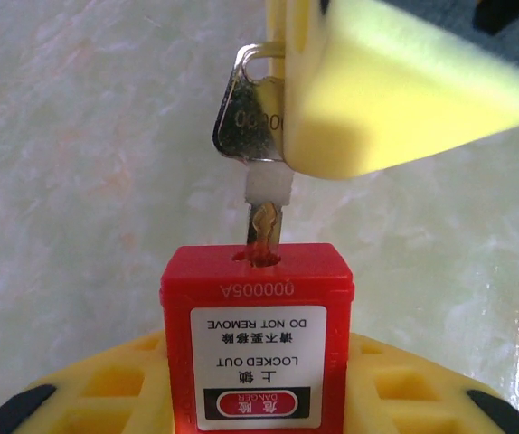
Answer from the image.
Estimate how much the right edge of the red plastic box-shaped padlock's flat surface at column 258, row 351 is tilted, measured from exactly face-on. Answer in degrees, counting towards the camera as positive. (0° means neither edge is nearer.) -2
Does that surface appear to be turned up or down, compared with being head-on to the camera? Down.
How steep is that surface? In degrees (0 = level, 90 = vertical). 39 degrees.
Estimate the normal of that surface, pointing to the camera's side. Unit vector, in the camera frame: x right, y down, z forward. (0.04, 0.25, -0.97)
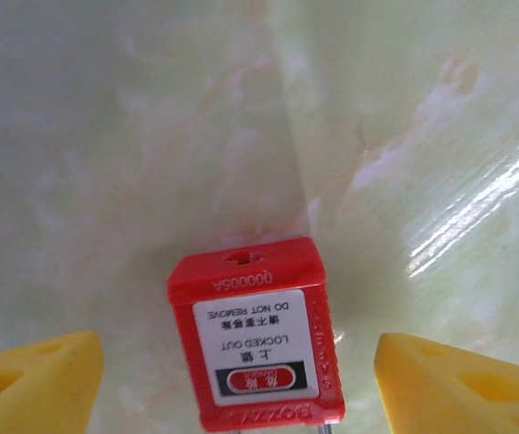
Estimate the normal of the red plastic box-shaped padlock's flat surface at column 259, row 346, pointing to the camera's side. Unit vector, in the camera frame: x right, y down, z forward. (-0.03, 0.21, -0.98)
